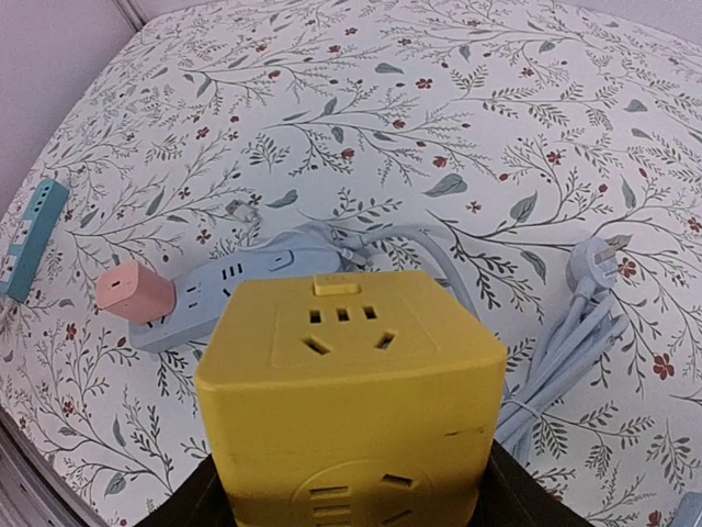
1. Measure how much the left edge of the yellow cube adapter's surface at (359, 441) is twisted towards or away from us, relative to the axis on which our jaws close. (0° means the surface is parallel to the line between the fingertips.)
7° towards
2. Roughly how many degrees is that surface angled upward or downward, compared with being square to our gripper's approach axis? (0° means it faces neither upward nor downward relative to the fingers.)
11° up
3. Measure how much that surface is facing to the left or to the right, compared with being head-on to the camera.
11° right
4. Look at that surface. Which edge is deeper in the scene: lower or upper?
lower
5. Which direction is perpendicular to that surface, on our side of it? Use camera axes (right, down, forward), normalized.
[0.13, 0.23, -0.96]
